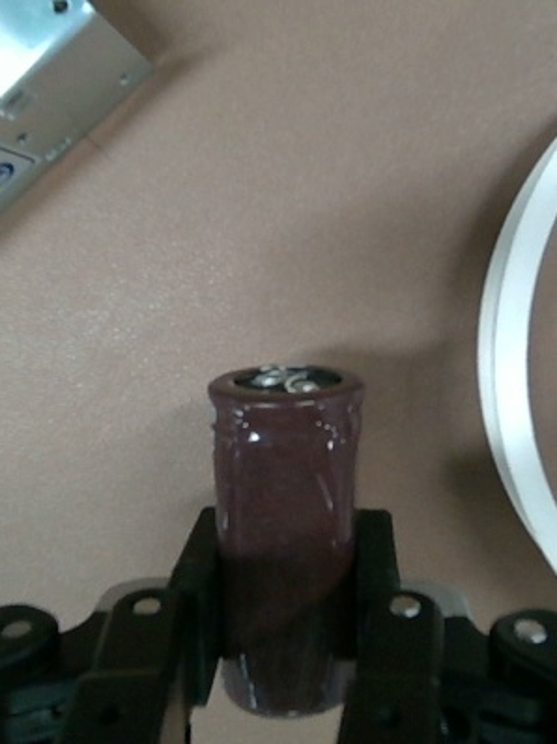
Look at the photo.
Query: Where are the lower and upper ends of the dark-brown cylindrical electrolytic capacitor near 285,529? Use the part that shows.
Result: 288,715 and 283,365
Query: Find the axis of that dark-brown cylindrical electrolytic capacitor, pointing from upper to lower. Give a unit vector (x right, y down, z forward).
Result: (0.02, 0.98, 0.18)
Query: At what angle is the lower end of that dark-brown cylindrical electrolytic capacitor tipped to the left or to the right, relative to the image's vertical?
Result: Right by 1°.
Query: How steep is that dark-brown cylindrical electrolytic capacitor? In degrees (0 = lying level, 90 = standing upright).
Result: 4°.
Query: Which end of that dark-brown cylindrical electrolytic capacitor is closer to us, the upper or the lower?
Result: Upper.
